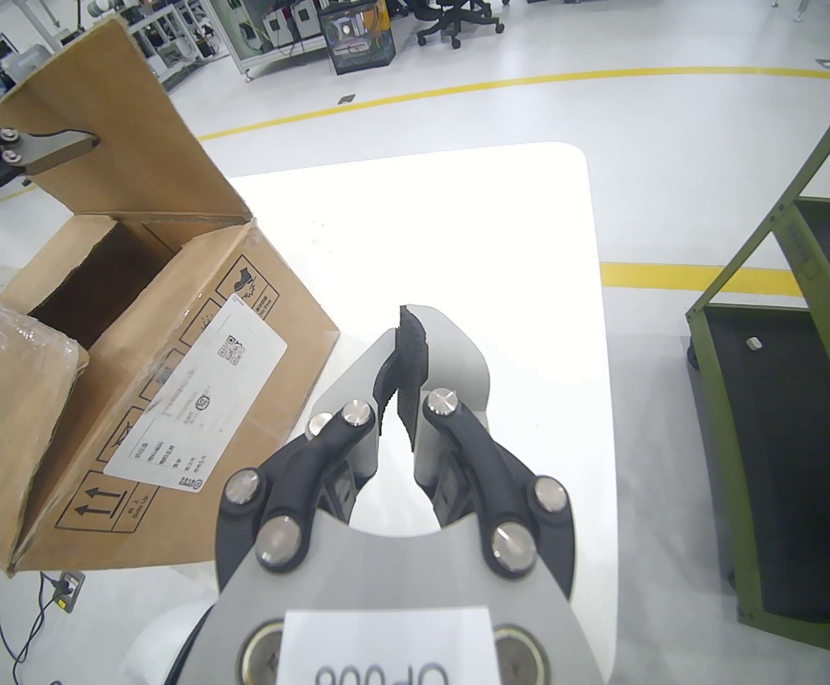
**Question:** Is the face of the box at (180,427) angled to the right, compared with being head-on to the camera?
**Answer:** Yes

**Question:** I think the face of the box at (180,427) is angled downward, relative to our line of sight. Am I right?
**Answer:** Yes

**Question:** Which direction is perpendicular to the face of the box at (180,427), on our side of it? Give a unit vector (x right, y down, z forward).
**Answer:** (0.92, 0.19, -0.36)

